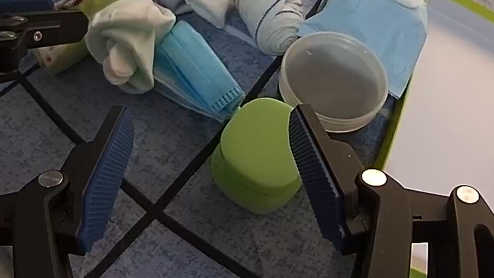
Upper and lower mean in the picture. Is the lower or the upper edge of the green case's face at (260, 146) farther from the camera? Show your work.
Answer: Normal (right, down, forward): x=0.07, y=-0.41, z=-0.91
Result: the upper edge
